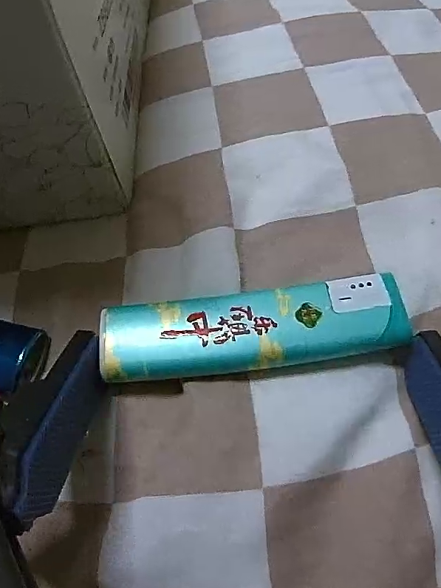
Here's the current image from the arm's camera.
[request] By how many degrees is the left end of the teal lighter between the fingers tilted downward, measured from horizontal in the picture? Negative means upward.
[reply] 9
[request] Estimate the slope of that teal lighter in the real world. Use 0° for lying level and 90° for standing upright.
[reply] 4°
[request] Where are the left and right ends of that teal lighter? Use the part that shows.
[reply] (x=97, y=350) and (x=407, y=303)
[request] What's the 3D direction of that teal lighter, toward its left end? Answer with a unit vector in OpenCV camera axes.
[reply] (-0.99, 0.14, 0.05)
